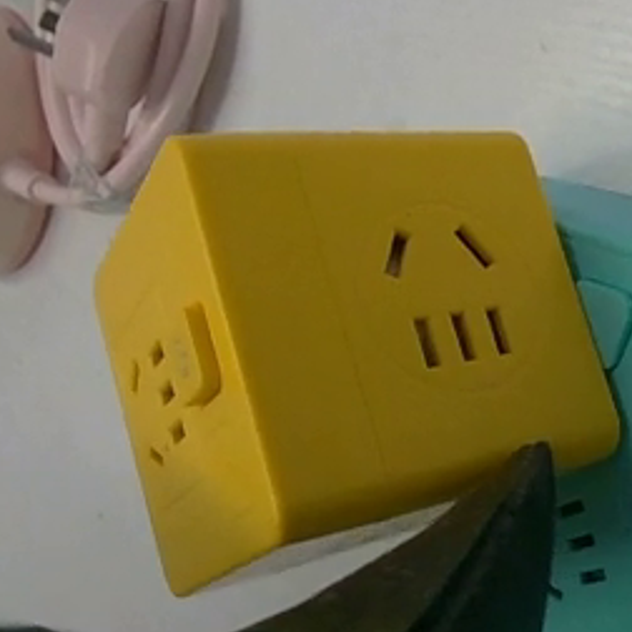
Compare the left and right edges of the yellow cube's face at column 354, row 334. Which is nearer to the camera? the left edge
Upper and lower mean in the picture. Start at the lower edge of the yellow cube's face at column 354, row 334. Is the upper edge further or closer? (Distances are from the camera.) further
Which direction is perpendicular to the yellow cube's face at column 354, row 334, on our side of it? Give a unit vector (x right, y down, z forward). x=0.33, y=-0.30, z=-0.89
